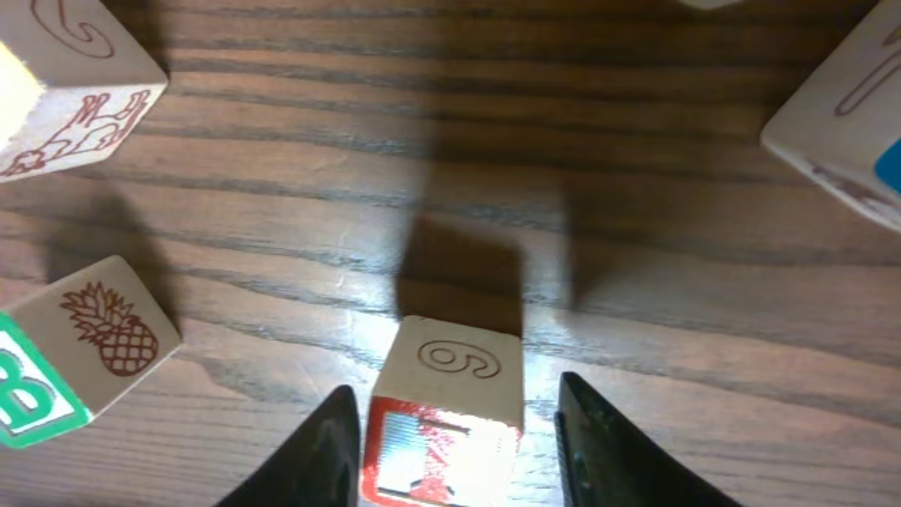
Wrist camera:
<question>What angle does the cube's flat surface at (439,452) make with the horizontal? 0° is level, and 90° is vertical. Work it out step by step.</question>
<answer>Normal (right, down, forward): (-0.07, 0.29, -0.96)
Up: (-0.13, 0.37, -0.92)
Result: 6 degrees</answer>
